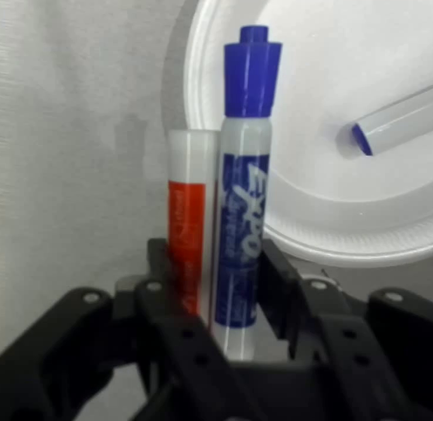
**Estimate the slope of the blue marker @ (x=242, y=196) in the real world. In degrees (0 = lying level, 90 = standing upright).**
7°

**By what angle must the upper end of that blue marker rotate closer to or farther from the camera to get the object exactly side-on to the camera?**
Turn it 12° farther from the camera

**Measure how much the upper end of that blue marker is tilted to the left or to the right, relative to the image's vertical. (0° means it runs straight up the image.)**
5° right

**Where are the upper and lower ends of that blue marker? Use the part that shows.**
(x=256, y=26) and (x=229, y=359)

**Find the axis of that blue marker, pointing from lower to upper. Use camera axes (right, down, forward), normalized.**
[0.06, -0.97, -0.22]

